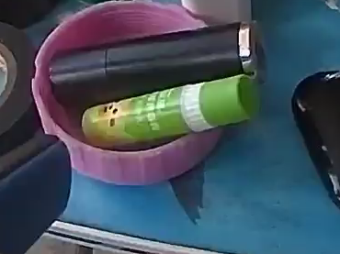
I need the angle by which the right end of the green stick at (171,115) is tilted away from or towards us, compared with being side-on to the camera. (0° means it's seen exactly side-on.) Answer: 34 degrees towards us.
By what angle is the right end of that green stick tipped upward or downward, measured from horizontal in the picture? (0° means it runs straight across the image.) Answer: 13 degrees upward.
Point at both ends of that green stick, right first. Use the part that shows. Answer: (259,94) and (82,135)
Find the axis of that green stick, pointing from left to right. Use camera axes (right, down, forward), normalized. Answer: x=0.81, y=-0.18, z=-0.56
